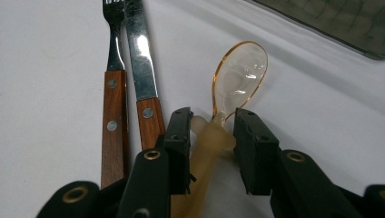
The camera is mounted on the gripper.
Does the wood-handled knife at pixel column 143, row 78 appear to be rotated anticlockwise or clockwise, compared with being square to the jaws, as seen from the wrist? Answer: Anticlockwise
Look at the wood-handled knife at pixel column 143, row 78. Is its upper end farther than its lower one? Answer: Yes
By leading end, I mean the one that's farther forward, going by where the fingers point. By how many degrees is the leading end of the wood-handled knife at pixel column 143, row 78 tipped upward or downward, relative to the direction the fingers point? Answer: Upward by 48°
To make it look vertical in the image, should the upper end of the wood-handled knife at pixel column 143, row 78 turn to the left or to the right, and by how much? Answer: Turn it to the right by 9°
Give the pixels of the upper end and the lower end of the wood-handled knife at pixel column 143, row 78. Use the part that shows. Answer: column 132, row 0 and column 154, row 147
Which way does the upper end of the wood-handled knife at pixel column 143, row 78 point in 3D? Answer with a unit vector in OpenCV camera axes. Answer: (-0.22, -0.89, 0.39)
